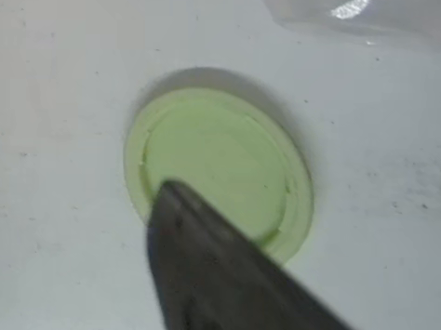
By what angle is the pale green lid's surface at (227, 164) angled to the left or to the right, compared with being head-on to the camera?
7 degrees to the left

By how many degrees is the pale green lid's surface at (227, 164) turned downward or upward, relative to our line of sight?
1 degree downward

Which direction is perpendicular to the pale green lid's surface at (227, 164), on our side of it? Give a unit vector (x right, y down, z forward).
[-0.13, 0.03, -0.99]

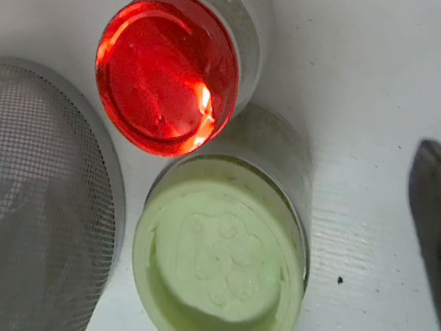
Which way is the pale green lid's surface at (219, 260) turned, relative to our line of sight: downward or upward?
downward

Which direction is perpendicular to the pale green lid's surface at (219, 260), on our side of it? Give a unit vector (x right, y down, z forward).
[-0.19, 0.42, -0.89]

